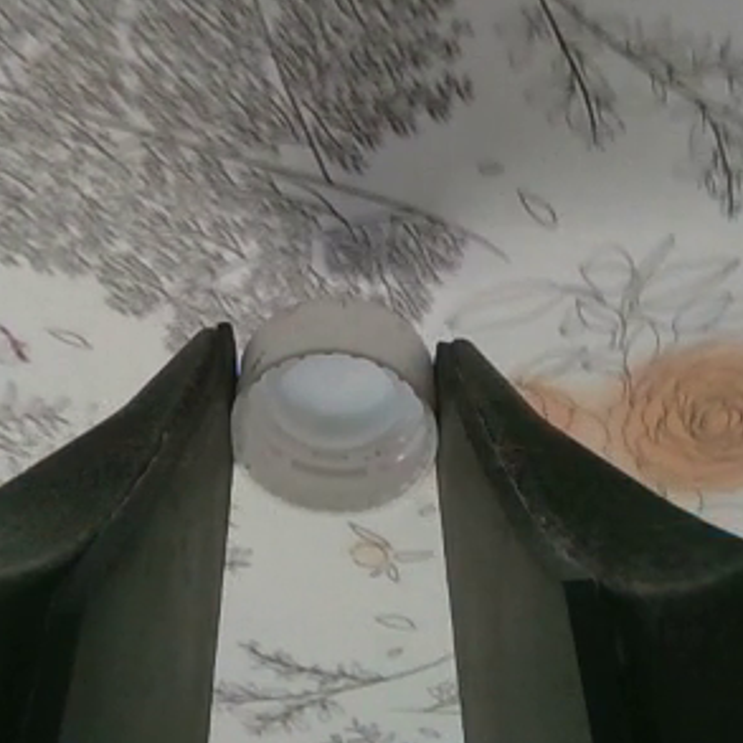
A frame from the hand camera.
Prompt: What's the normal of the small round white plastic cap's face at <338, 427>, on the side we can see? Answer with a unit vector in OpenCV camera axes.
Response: x=0.04, y=0.44, z=-0.90

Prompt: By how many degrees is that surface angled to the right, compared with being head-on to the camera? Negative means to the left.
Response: 1

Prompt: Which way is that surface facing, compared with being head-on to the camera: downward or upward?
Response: down

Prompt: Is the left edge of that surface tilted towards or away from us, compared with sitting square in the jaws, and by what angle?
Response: 1° towards

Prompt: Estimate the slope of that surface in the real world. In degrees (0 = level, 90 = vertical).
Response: 15°

